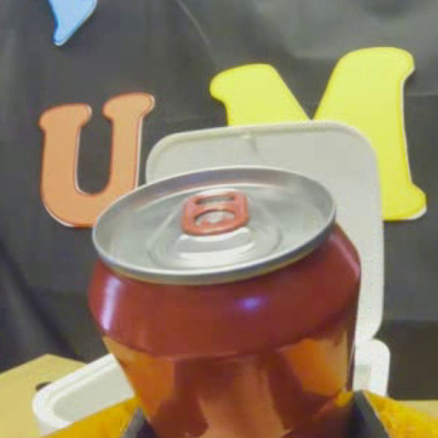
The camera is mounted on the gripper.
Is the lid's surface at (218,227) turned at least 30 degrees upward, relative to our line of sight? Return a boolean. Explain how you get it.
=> Normal (right, down, forward): x=-0.15, y=-0.81, z=-0.56
Result: True
